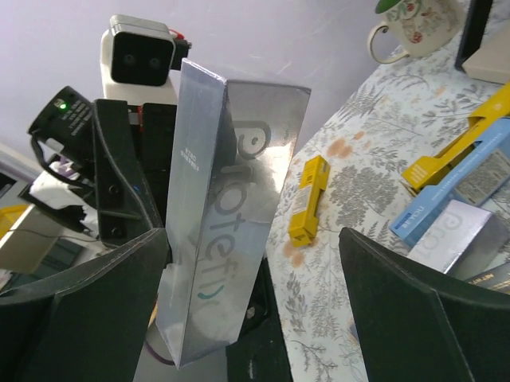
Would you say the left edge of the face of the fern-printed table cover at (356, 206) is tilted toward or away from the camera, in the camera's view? Away.
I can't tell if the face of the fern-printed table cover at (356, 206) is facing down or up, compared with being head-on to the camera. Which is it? Up.
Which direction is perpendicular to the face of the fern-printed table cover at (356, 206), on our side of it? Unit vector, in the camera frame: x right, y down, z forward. (-0.75, -0.55, -0.37)
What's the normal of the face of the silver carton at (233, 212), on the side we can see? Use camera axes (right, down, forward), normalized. (0.42, 0.51, -0.75)
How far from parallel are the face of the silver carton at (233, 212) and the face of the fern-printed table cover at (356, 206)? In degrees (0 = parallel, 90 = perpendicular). 72°.
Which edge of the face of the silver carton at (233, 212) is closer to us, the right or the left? Left.
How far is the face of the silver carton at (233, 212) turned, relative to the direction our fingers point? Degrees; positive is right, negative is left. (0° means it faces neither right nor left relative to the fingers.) 26
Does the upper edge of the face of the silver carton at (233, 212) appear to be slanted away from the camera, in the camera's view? Nope.
